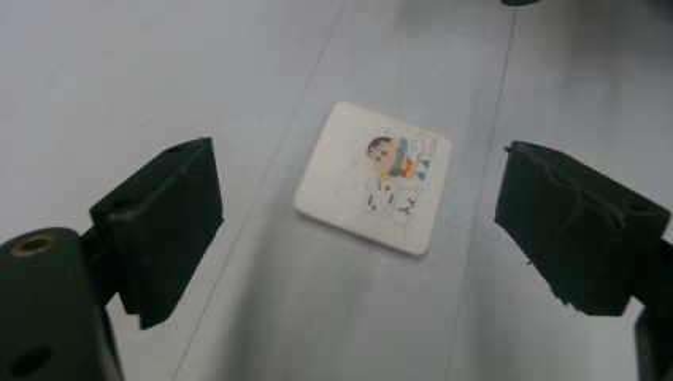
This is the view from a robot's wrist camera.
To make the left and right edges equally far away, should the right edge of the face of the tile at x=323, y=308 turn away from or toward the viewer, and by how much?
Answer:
turn it 3 deg toward the viewer
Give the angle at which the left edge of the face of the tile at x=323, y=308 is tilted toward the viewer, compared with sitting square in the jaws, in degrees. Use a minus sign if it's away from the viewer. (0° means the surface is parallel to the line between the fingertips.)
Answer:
6
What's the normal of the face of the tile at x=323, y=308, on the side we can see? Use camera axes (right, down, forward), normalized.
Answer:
[0.10, -0.36, -0.93]
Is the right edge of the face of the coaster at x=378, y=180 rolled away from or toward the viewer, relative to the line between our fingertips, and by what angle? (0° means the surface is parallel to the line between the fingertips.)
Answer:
4 deg away
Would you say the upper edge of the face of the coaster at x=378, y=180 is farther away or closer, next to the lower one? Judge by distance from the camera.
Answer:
farther away
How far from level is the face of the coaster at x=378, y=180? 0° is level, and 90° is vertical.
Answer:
1 deg
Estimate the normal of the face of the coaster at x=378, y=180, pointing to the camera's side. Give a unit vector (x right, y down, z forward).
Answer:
[0.07, -0.37, -0.93]
